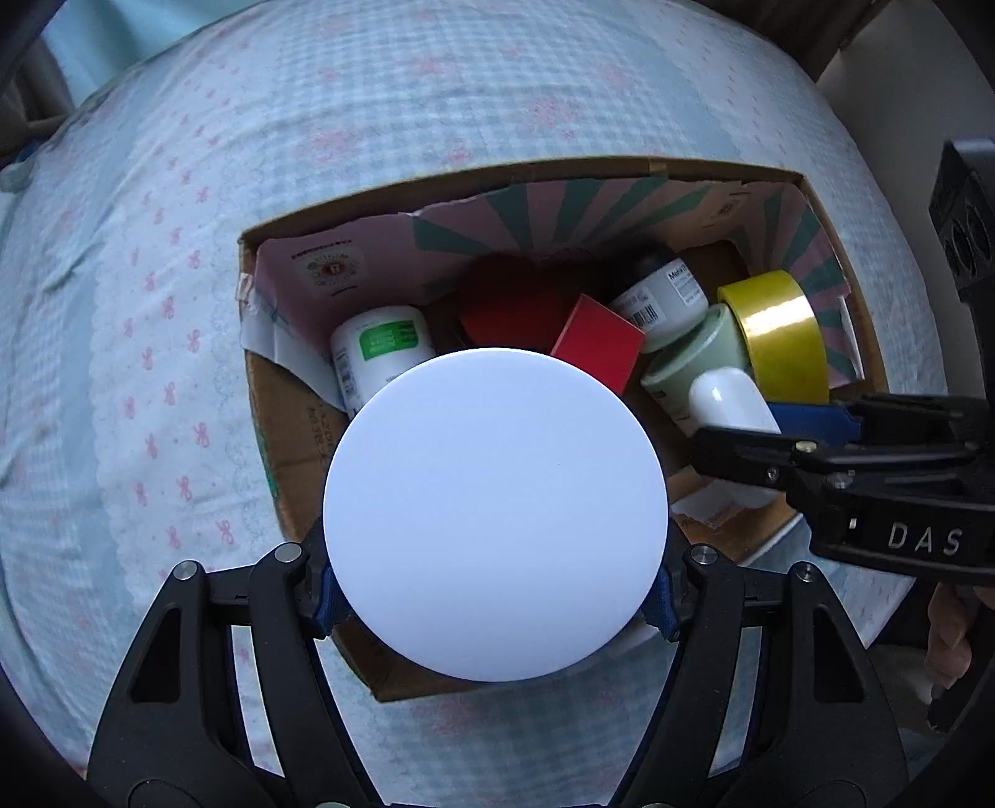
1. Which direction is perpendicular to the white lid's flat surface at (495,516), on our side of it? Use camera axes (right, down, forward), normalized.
(0.03, -0.25, -0.97)
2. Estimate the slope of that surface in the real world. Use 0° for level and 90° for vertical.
10°
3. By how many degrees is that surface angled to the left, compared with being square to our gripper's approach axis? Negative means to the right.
-2
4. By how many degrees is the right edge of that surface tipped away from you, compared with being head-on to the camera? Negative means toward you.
2
